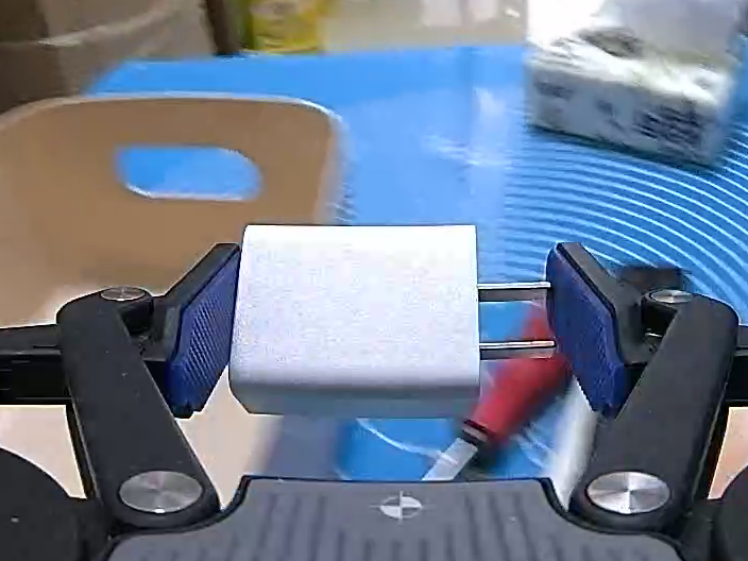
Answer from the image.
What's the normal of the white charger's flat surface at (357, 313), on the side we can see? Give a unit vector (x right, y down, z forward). [0.03, -0.47, -0.88]
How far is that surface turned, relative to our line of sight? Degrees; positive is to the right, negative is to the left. 1
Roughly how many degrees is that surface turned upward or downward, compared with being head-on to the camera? 25° upward
